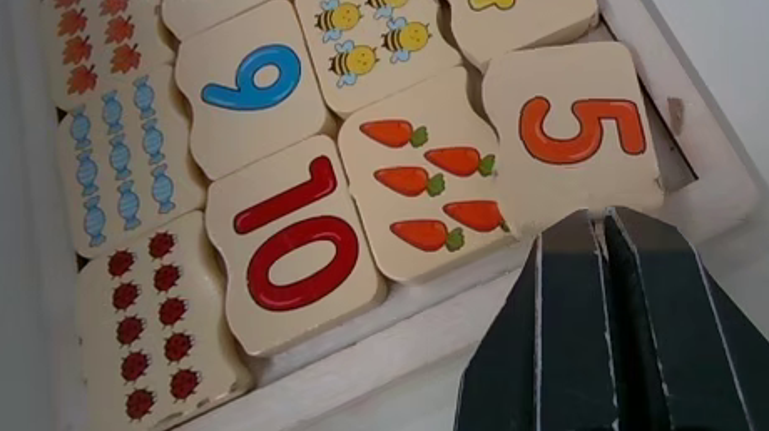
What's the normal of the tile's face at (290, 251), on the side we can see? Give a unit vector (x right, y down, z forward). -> x=-0.38, y=-0.29, z=-0.88
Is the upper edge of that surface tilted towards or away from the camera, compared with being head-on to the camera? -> Away
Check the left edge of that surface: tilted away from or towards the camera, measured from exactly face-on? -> Away
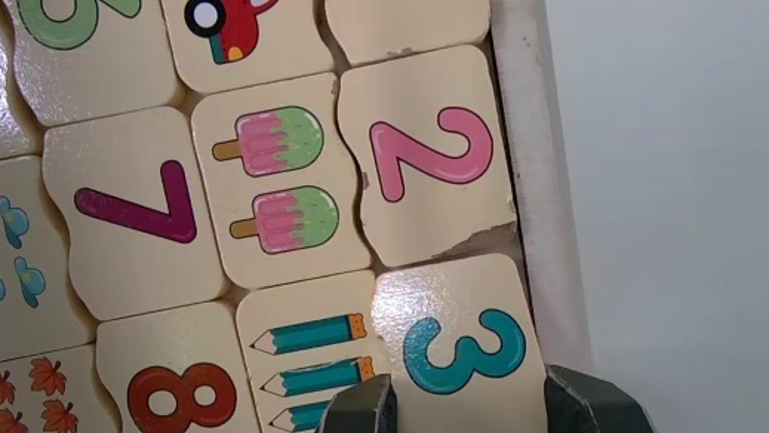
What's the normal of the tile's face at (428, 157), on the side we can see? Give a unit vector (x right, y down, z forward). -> x=-0.02, y=-0.06, z=-1.00
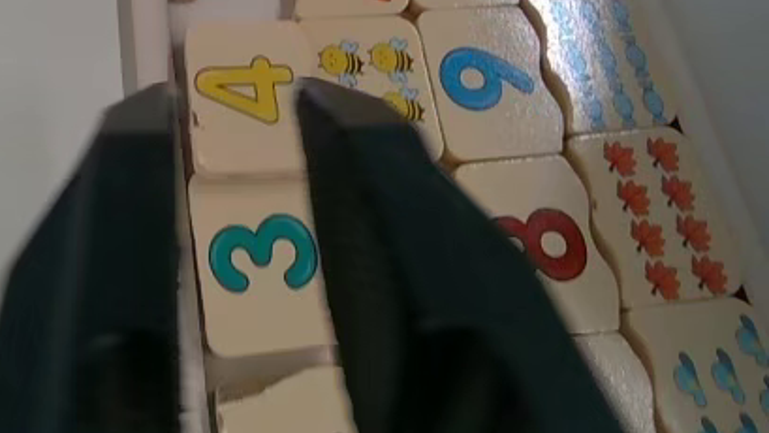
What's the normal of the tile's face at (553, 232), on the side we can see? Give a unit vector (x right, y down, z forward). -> x=0.33, y=-0.19, z=-0.92
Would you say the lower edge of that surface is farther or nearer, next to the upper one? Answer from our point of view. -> Nearer
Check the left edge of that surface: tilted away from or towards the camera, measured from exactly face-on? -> Towards
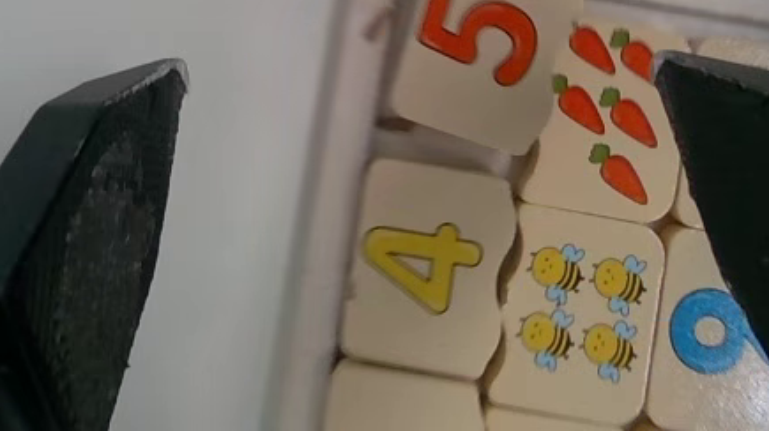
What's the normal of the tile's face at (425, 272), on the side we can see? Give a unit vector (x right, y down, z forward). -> x=-0.02, y=0.20, z=-0.98
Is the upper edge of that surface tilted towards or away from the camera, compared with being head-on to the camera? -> Towards
